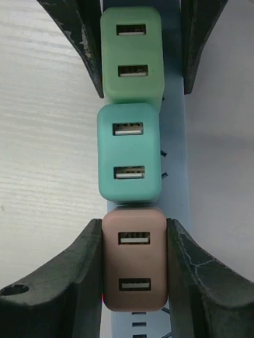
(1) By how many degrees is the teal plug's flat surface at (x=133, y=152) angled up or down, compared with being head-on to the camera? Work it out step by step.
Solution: Normal (right, down, forward): x=-0.02, y=-0.06, z=-1.00
Result: up by 6°
